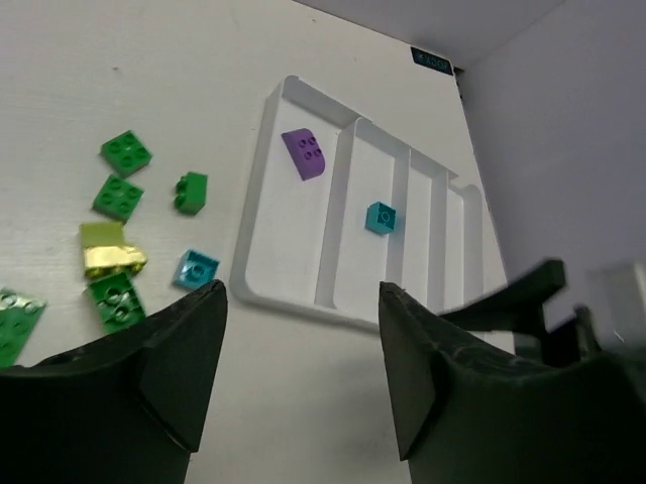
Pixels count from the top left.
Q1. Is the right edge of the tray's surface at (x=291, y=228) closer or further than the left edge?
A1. further

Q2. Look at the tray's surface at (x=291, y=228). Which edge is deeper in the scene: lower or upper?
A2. upper

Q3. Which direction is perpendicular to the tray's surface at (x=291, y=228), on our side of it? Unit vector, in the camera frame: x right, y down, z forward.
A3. (0.55, -0.23, -0.80)

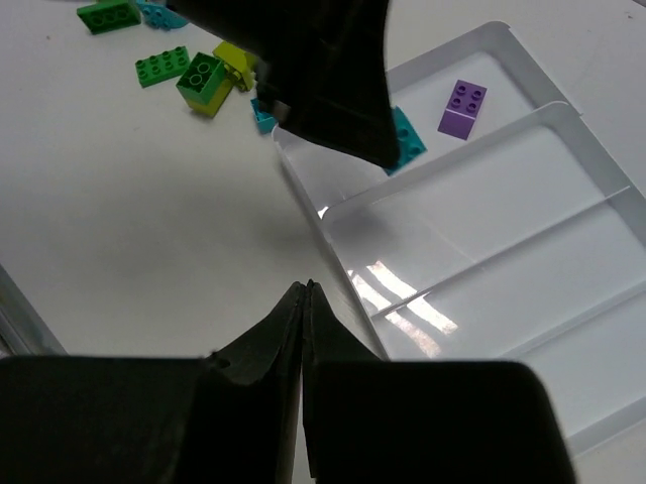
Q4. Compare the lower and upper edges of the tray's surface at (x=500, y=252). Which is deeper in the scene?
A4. upper

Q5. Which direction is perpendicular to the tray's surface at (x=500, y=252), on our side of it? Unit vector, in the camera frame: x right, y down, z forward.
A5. (-0.09, -0.30, -0.95)

